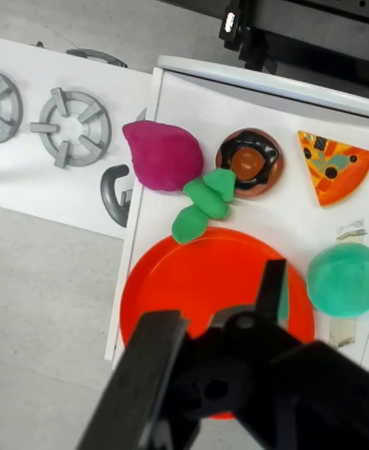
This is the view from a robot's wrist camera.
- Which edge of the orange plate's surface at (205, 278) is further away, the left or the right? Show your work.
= Normal (right, down, forward): x=-0.38, y=0.18, z=-0.91
Result: left
